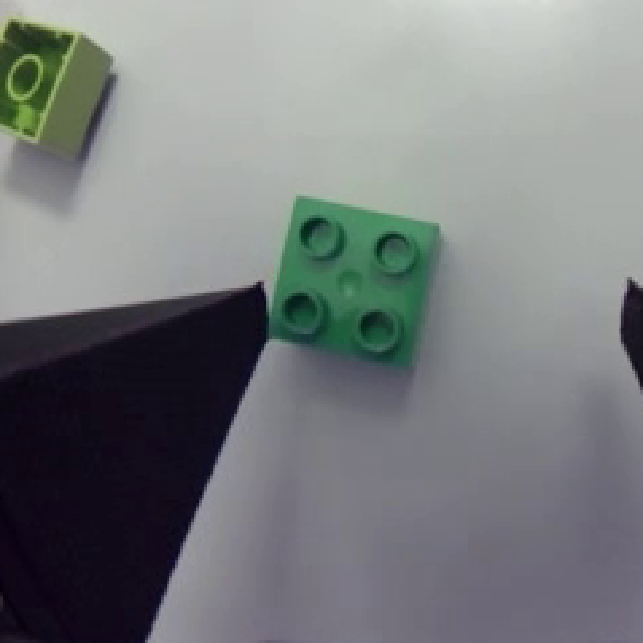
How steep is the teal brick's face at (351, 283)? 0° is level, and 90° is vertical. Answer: 2°
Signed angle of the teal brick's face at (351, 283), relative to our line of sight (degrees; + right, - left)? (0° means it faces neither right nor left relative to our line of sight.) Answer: -9
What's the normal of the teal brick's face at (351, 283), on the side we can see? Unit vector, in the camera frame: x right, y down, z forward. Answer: [-0.21, 0.02, -0.98]
